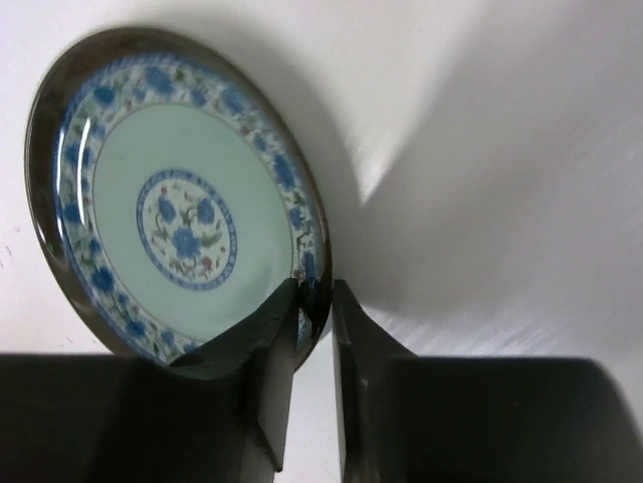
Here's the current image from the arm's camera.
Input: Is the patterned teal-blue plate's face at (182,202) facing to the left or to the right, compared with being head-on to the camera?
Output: Left.
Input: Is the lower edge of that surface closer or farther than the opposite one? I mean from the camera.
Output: Farther.
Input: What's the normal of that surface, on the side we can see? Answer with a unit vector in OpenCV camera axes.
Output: [-0.39, 0.33, -0.86]
